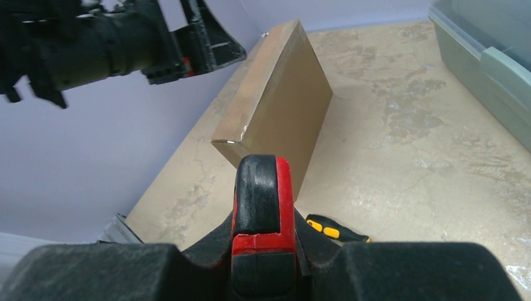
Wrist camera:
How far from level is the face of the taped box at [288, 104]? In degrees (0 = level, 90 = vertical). 89 degrees
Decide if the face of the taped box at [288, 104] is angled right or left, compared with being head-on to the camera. right
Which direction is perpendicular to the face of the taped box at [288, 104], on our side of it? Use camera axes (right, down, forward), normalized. [0.80, 0.03, -0.60]
